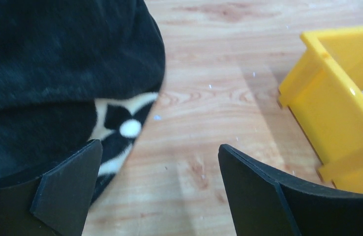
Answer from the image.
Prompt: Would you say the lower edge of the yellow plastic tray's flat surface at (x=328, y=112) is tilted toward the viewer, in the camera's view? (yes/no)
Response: No

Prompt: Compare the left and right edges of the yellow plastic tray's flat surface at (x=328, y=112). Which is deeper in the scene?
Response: Left

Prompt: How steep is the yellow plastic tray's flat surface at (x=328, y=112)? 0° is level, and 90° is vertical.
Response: 84°

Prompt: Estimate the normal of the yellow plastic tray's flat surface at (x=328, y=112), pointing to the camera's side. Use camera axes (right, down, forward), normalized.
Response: (-0.97, 0.21, -0.09)

